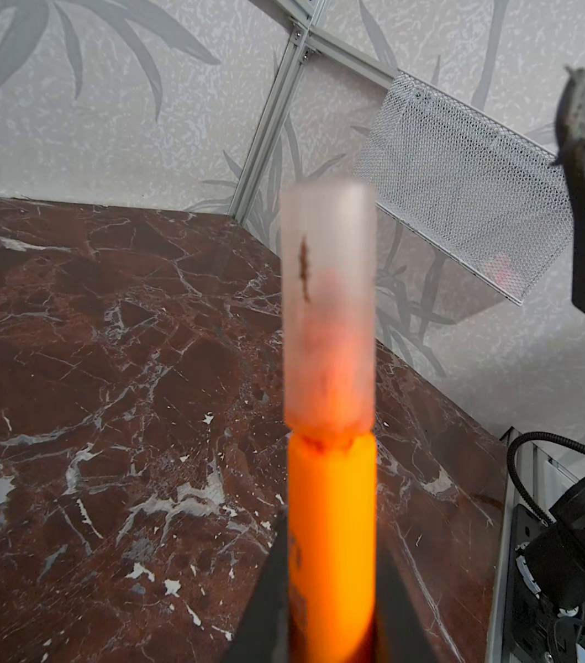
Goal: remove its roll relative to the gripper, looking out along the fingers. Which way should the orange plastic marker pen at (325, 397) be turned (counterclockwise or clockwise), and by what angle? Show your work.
Ends: upper (317, 179); lower (335, 662)
Axis, lower to upper (right, down, forward): [-0.05, -0.99, -0.13]
Fingers: [0.09, -0.45, 0.89]
Result: Turn it 2 degrees clockwise.

